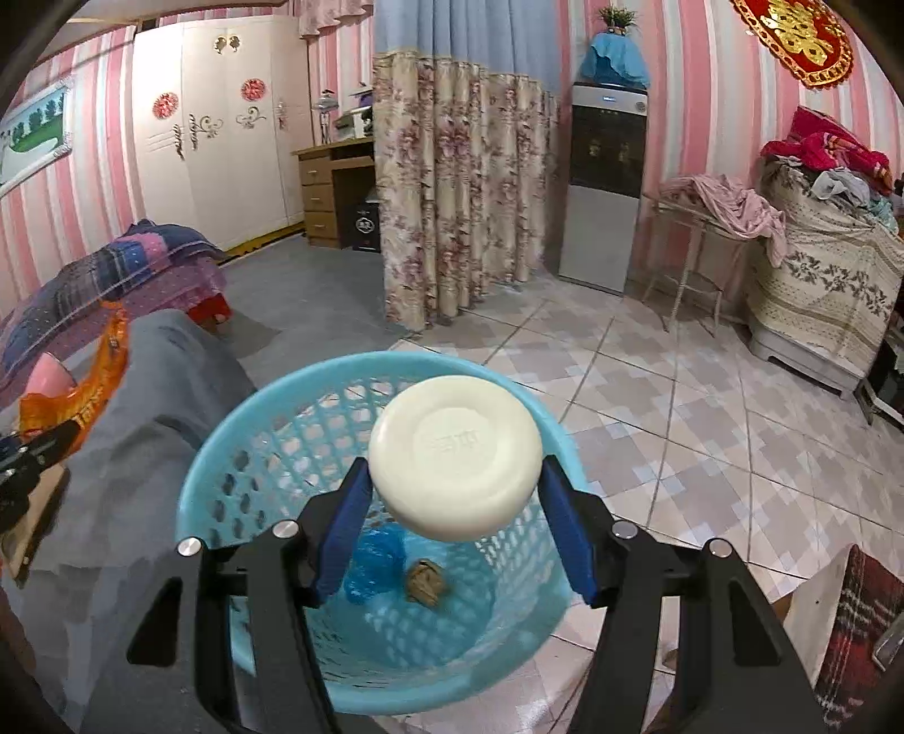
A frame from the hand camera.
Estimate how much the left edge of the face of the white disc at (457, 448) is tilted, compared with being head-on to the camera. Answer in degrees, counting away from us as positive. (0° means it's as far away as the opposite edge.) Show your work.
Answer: Normal (right, down, forward): x=0.00, y=-0.68, z=-0.74
Result: -1
